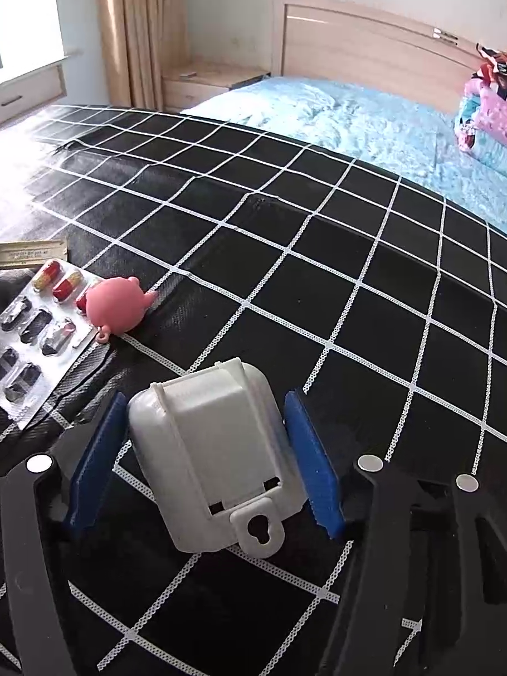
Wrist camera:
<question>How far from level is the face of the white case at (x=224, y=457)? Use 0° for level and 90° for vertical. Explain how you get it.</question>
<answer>Normal (right, down, forward): x=0.20, y=-0.28, z=-0.94
Up: x=0.09, y=-0.57, z=-0.82
Result: 19°.</answer>
